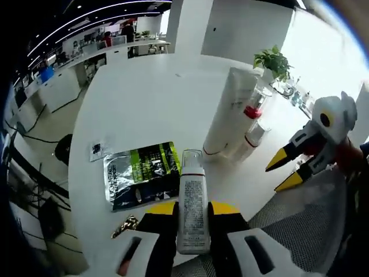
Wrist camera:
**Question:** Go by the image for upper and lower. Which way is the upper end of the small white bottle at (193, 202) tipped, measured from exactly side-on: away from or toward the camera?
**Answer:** Away.

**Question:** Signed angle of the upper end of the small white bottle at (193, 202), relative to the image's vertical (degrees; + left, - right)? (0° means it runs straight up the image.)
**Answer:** 1

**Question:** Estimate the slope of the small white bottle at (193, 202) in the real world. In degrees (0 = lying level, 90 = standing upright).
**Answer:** 17 degrees.

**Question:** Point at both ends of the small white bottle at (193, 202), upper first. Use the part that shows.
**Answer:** (191, 149) and (193, 254)

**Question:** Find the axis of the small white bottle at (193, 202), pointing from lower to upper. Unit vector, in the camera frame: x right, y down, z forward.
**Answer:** (0.03, -0.54, 0.84)

